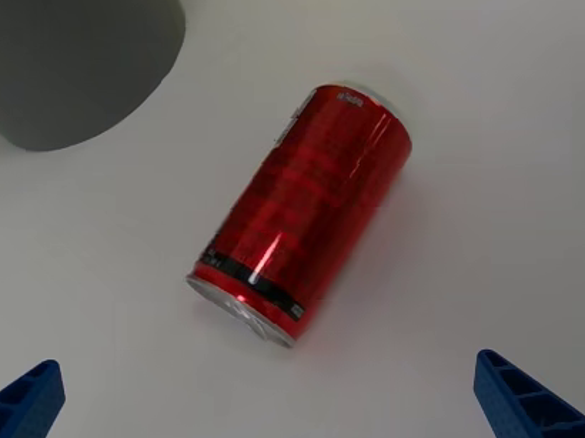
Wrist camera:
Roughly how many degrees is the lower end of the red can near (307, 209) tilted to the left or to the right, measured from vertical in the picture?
31° left

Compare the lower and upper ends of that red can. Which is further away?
Upper

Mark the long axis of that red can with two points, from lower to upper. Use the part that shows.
(238, 321) and (377, 94)

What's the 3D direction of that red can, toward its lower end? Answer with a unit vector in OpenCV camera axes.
[-0.50, 0.82, -0.29]

